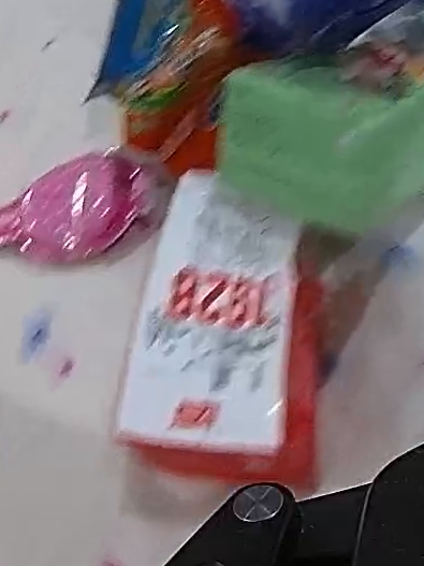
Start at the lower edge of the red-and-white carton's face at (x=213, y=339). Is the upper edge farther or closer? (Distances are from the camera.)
farther

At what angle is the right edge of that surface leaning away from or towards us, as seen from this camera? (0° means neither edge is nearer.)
21° towards us

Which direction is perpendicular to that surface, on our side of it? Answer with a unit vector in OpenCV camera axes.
(-0.31, -0.54, -0.78)

